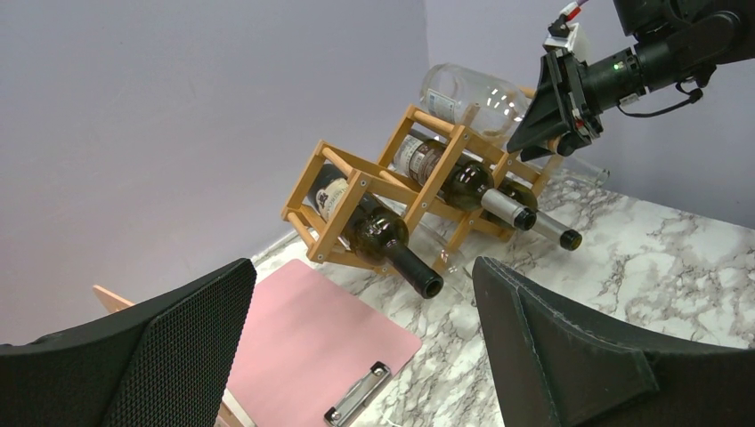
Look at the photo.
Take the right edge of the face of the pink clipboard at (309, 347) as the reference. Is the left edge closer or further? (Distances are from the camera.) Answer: Further
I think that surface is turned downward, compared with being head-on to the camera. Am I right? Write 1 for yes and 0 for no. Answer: 0
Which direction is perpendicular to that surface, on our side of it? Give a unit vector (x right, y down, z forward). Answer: (-0.19, -0.80, -0.57)
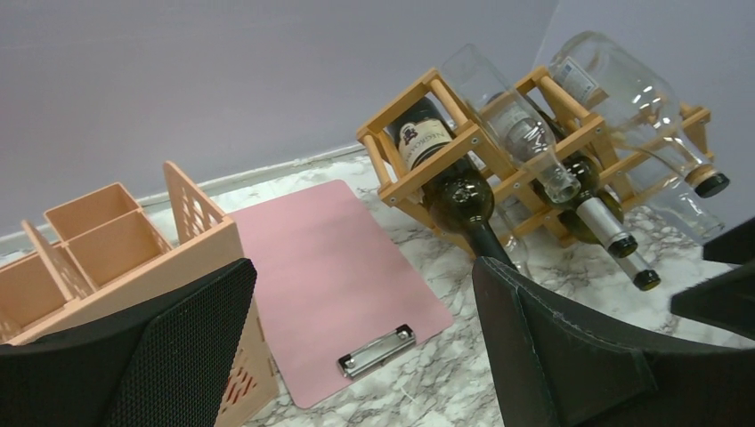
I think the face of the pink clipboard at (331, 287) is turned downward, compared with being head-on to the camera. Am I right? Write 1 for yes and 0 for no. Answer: 0
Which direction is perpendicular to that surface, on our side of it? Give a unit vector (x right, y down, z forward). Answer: (0.09, -0.70, -0.71)
